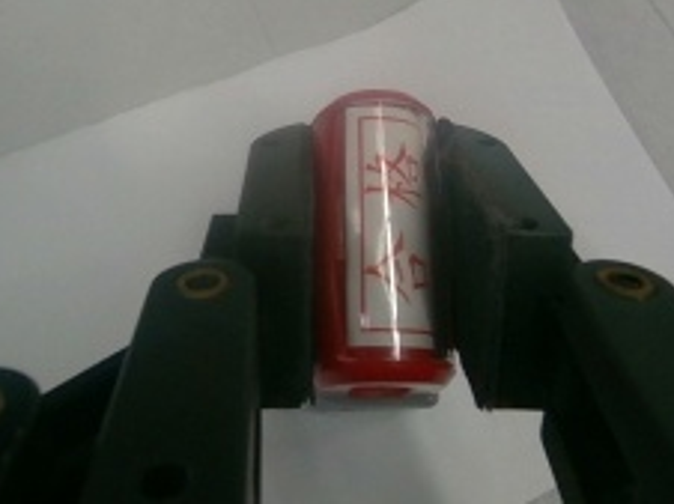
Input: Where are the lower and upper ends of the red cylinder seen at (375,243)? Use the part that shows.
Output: (387,404) and (363,92)
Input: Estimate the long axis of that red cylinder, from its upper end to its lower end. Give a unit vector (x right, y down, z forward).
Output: [0.05, 0.96, -0.29]
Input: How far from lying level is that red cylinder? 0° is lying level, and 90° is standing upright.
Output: 2 degrees
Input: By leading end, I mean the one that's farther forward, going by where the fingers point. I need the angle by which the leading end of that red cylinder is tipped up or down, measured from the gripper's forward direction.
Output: 46 degrees up
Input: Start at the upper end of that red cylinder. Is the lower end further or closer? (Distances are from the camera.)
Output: Closer
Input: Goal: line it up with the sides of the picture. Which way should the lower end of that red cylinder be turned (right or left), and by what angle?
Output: Turn it 4 degrees left
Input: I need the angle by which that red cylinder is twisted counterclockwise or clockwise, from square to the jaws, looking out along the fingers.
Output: 3 degrees counterclockwise
